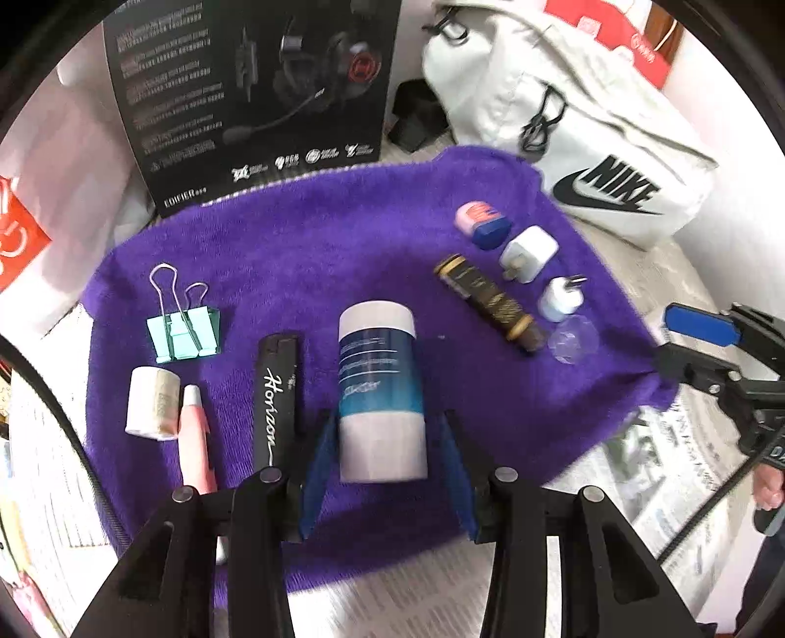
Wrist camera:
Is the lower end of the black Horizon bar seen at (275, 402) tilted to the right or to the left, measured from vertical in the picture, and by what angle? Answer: Left by 3 degrees
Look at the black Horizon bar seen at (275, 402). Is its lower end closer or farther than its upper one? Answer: Closer
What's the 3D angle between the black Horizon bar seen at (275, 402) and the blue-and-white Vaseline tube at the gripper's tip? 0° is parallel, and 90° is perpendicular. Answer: 2 degrees
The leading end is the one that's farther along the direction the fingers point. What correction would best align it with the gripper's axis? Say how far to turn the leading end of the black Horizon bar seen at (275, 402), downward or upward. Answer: Turn it down by 49 degrees
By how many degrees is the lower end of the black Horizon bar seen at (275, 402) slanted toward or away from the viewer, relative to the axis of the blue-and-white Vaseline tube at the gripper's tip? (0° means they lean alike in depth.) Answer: Away by 2 degrees
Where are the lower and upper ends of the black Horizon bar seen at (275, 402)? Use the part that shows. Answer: (272, 473) and (281, 330)
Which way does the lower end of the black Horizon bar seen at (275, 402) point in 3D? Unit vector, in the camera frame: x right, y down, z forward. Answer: [0.06, 0.87, -0.50]
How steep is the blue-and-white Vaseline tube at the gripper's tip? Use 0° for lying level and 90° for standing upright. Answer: 1 degree
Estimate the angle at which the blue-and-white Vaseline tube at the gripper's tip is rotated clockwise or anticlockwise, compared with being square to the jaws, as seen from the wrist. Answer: Anticlockwise by 6 degrees
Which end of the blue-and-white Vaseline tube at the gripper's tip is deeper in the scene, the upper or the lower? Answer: Upper
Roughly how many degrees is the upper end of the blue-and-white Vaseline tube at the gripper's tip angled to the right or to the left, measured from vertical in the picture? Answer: Left by 4 degrees
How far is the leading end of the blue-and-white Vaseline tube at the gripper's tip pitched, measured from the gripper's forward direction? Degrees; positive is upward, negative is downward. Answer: 48
